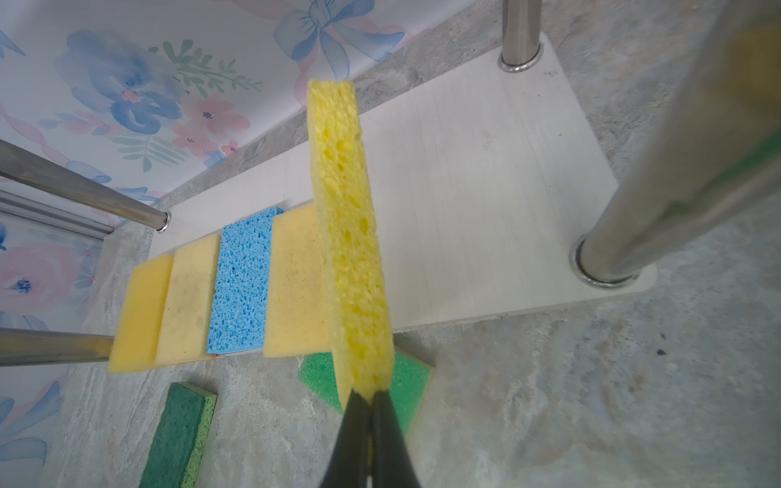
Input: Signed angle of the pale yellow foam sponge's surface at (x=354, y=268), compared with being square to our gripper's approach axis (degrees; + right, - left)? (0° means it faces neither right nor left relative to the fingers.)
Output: 11
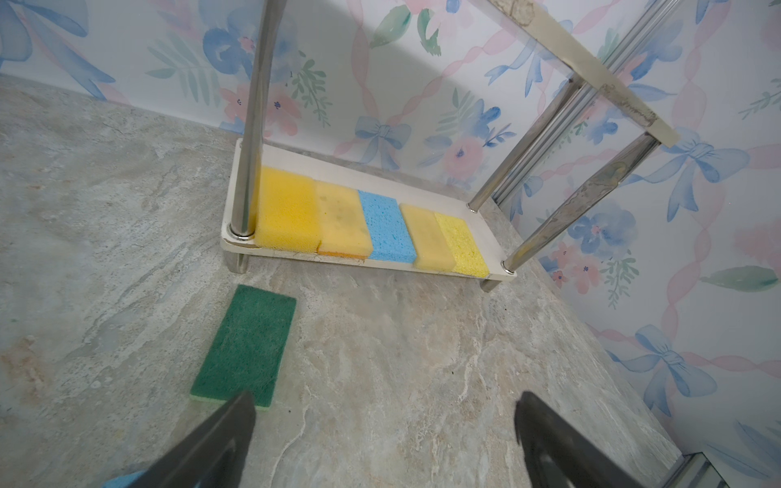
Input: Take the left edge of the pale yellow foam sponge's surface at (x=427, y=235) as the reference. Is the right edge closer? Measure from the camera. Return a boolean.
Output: false
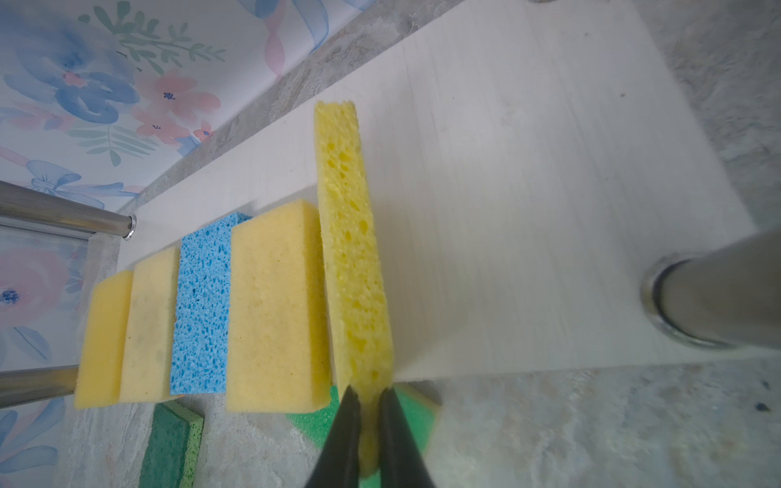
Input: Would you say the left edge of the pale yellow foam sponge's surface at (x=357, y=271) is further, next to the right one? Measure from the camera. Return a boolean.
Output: false
